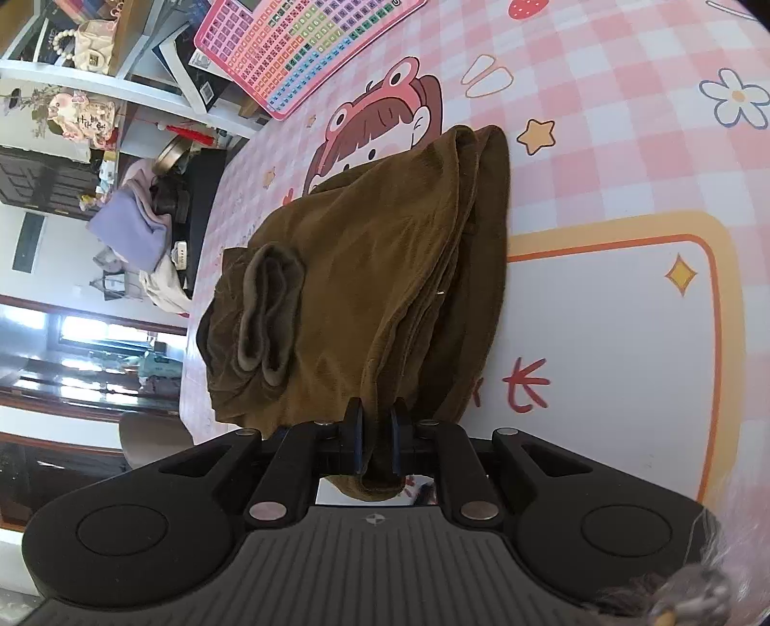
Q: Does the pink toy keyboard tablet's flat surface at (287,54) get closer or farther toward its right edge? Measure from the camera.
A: Closer.
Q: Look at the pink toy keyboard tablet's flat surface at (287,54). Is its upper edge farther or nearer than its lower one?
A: Nearer.
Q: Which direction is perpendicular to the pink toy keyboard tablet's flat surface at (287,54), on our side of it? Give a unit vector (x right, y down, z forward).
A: (-0.38, 0.80, -0.47)
